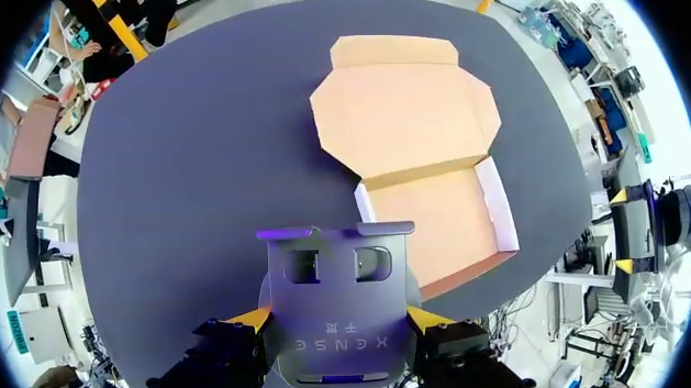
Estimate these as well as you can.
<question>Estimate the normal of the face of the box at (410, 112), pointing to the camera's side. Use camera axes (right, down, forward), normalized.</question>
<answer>(0.18, -0.02, -0.98)</answer>
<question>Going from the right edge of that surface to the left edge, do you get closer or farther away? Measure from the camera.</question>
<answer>Closer.</answer>
